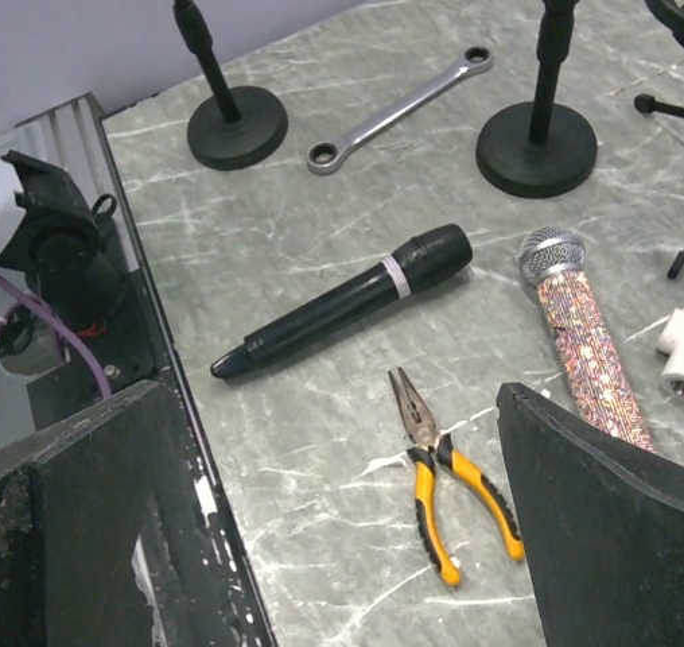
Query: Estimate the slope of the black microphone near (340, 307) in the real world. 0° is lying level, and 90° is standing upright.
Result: 4 degrees
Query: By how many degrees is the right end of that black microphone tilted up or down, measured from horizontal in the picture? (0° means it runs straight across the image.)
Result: up by 28 degrees
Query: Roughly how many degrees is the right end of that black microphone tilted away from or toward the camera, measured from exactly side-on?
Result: 0 degrees
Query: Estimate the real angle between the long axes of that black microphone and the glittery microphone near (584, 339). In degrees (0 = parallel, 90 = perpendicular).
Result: 76 degrees
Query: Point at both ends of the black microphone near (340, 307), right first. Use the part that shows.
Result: (467, 240) and (212, 374)
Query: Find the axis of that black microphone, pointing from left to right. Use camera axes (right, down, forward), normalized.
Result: (0.89, -0.46, -0.01)
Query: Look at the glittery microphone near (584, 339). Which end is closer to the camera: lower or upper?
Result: lower
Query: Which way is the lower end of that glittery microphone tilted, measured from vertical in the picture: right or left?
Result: right
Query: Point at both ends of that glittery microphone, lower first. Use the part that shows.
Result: (632, 456) and (539, 229)
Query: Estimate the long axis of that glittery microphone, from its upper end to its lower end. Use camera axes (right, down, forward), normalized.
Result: (0.18, 0.87, -0.45)
